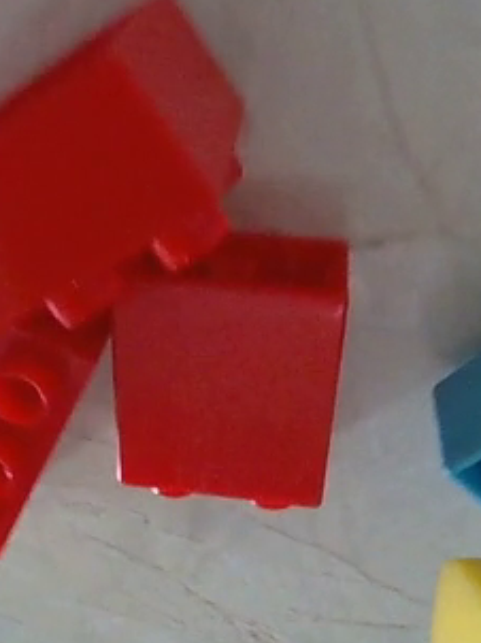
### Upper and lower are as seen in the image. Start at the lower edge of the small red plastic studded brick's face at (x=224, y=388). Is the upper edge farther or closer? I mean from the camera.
closer

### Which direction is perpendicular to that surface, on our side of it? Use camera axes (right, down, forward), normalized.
(-0.08, 0.55, -0.83)

